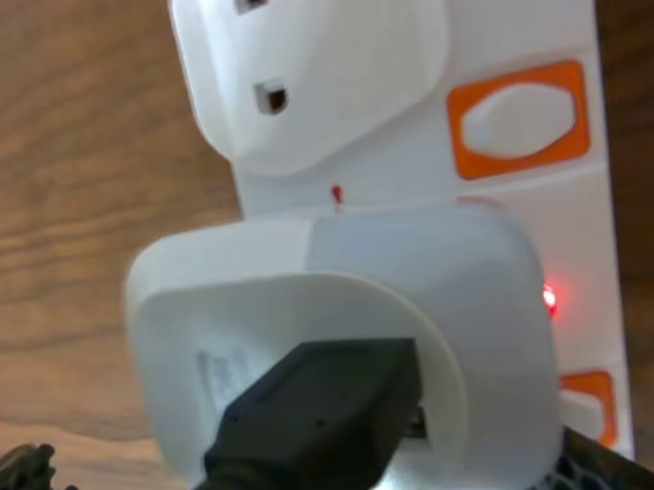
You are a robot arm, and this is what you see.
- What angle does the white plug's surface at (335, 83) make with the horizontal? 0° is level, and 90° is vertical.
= 4°
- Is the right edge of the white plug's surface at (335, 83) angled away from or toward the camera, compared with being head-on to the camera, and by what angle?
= 12° toward
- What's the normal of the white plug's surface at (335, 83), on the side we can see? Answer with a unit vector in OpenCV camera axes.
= [-0.22, 0.24, -0.95]
